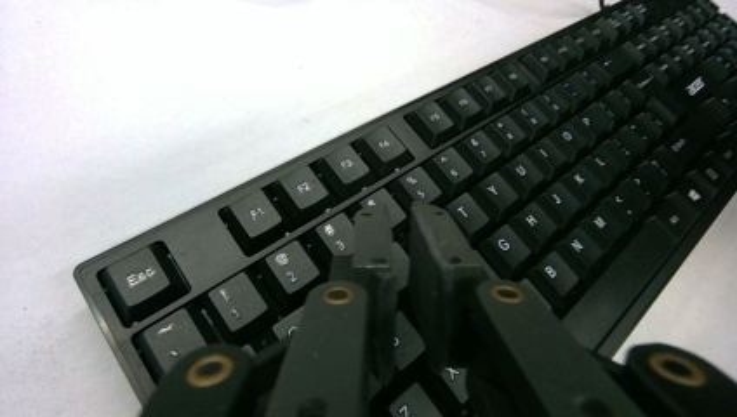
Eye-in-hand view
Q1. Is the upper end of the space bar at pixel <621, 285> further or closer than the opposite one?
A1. further

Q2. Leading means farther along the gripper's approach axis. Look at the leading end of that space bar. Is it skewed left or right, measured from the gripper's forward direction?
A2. right

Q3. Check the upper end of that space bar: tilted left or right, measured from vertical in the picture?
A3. right

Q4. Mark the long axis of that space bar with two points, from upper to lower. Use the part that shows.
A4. <669, 227> and <575, 339>

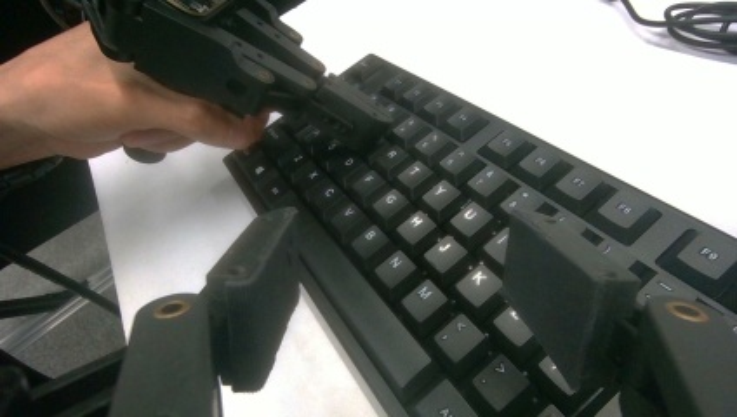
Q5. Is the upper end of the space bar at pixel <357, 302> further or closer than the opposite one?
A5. further

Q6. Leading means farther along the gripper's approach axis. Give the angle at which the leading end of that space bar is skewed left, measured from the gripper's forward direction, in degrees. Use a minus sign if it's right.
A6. 35

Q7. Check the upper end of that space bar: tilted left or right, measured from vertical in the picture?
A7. left

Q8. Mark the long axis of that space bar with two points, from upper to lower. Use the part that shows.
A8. <298, 225> and <422, 386>

